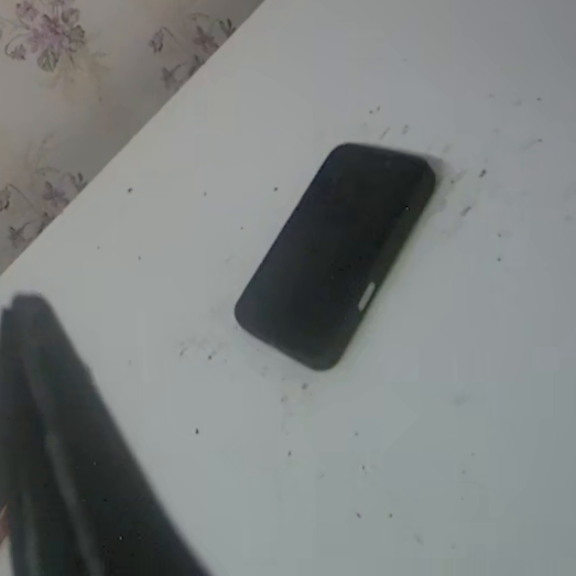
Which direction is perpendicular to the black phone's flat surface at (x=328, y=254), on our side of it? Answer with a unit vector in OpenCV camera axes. [-0.42, -0.54, -0.73]
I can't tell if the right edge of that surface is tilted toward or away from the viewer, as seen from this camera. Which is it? Toward
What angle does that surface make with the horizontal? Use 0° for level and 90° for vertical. 2 degrees
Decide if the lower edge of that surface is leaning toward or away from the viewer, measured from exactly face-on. Toward
